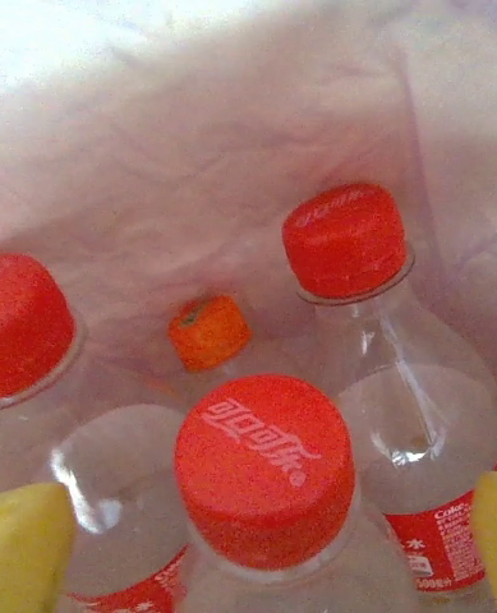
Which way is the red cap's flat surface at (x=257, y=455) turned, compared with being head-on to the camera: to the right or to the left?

to the left

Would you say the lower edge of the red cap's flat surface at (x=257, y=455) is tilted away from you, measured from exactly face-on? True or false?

false

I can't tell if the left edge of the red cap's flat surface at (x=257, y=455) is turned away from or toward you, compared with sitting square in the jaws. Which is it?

away from me

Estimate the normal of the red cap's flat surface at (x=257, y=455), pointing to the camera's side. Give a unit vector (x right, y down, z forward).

[-0.19, -0.67, -0.72]

